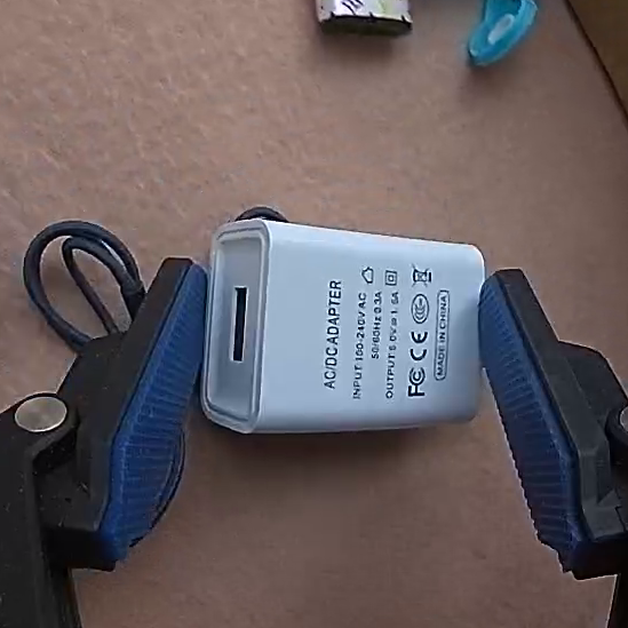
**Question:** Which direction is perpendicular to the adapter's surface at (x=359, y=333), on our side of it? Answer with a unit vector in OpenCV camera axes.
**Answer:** [0.45, 0.07, -0.89]

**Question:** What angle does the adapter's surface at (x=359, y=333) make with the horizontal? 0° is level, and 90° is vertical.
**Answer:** 7°.

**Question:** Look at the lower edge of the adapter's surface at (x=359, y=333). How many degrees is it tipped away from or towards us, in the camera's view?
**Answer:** 6° away from us.

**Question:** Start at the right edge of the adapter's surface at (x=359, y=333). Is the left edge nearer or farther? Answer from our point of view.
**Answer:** Nearer.

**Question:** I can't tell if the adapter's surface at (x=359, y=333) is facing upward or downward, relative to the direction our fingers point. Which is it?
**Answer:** Upward.

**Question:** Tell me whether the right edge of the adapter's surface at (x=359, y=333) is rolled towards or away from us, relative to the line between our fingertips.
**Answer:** Away from us.

